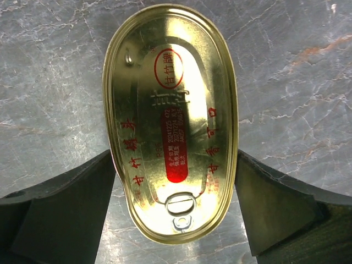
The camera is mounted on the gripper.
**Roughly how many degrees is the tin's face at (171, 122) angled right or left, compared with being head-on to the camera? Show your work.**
Normal (right, down, forward): (0.08, 0.23, -0.97)
Result: 3 degrees right

